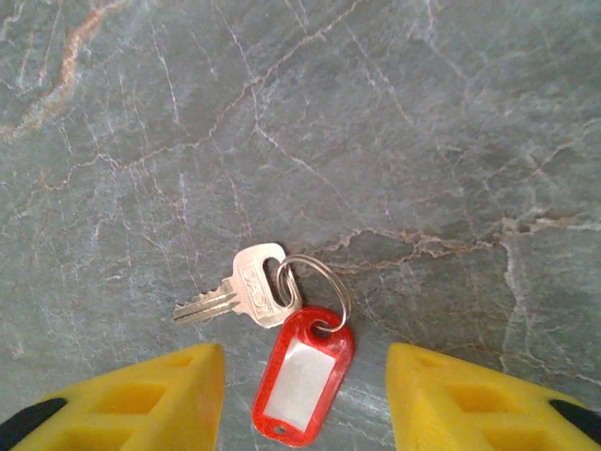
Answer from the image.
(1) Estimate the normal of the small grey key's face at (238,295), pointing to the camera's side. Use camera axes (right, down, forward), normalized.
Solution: x=-0.47, y=0.15, z=-0.87
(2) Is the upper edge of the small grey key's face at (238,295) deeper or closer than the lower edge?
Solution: closer
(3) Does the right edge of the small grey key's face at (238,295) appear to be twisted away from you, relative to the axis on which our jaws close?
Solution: no
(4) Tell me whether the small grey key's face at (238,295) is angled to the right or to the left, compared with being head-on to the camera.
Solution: to the left
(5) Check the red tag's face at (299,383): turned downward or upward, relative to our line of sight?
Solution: downward
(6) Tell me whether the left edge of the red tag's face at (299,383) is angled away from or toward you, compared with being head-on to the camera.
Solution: away from me
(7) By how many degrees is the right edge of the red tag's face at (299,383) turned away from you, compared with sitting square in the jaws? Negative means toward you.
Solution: -21
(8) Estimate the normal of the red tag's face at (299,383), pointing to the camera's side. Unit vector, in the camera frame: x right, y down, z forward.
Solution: x=-0.37, y=0.17, z=-0.91
